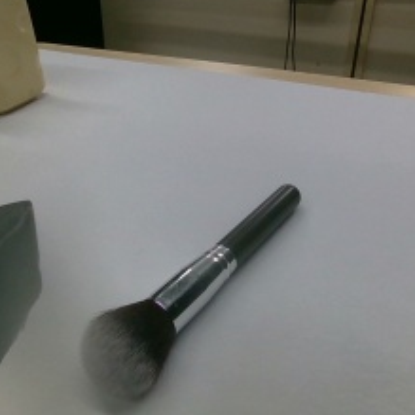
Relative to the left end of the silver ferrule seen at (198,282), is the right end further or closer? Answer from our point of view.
Further.

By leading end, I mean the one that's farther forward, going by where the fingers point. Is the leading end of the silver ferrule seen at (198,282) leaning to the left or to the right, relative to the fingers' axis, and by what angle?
To the right by 40°.

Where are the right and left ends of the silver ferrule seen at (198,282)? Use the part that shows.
(232,252) and (163,313)

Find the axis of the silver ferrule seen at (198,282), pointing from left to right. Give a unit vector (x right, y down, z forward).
(0.62, -0.44, 0.66)

